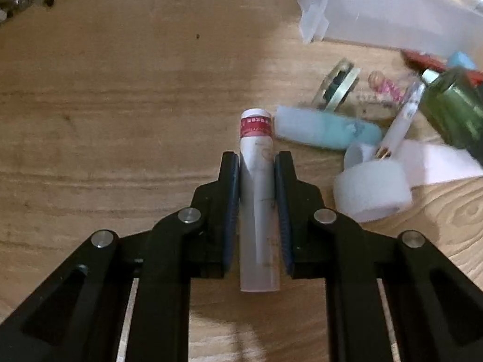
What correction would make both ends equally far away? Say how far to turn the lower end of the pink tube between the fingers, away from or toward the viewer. Turn it 18° away from the viewer.
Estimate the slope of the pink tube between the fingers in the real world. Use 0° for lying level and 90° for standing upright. 3°.
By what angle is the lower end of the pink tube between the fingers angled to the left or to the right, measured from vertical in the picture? 1° right.
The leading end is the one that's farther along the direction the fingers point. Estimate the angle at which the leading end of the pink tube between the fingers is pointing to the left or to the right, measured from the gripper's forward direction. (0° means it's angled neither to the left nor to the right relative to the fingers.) 1° left.
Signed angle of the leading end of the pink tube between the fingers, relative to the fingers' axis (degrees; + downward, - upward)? -36
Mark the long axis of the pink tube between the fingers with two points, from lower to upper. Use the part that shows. <259, 292> and <257, 108>
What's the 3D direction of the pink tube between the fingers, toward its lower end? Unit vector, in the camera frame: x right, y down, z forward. x=-0.02, y=0.94, z=-0.35
